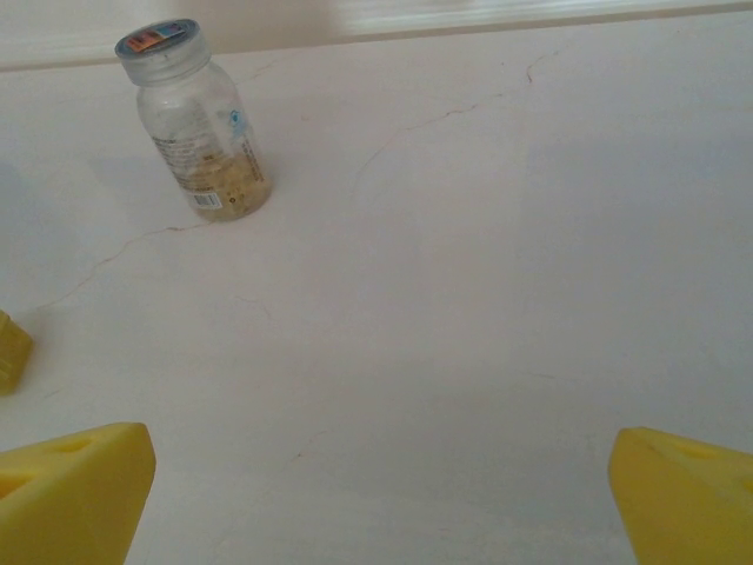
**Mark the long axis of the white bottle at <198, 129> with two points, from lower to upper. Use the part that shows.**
<239, 217> and <150, 25>

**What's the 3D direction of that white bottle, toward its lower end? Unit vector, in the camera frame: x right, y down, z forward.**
[0.17, 0.71, 0.69]

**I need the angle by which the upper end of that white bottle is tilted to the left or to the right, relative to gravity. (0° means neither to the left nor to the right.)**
right by 1°

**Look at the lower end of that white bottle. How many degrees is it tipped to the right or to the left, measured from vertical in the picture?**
right by 25°

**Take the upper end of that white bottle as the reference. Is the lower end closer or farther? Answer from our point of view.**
farther

